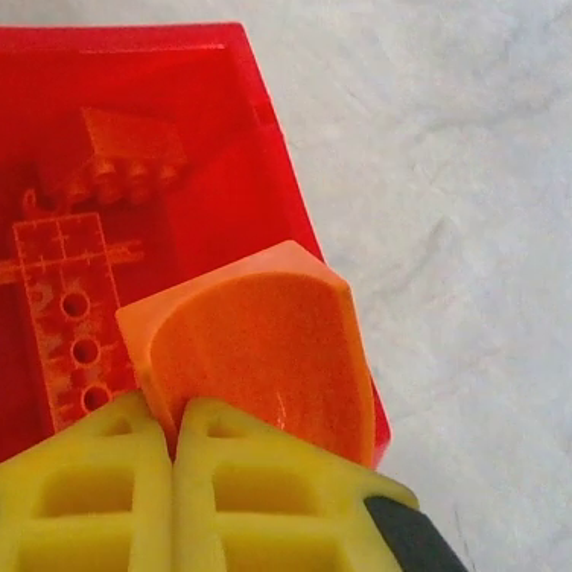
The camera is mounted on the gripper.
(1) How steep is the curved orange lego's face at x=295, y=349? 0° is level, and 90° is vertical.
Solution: 32 degrees
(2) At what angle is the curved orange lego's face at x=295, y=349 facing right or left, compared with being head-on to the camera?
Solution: 16 degrees right
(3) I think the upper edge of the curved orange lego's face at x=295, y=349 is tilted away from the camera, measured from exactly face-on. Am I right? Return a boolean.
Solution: false
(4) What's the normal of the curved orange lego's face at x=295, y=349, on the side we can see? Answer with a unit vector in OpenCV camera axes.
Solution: (0.25, 0.24, -0.94)
